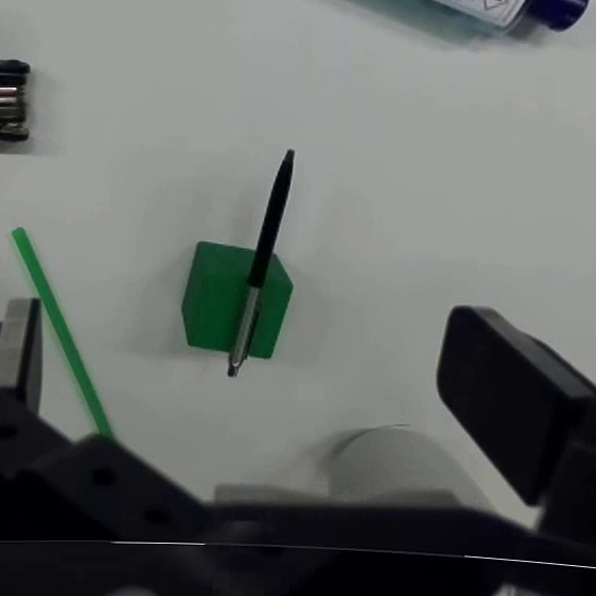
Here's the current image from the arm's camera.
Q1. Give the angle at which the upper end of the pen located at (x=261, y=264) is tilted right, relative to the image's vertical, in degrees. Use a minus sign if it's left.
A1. 14

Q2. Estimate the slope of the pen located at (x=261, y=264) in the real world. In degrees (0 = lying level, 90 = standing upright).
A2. 2°

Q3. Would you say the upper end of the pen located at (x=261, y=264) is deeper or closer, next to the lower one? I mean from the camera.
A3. closer

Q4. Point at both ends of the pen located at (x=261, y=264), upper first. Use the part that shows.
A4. (x=289, y=149) and (x=233, y=377)

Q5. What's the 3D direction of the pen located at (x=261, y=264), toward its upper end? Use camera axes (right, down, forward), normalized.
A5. [0.24, -0.91, -0.33]

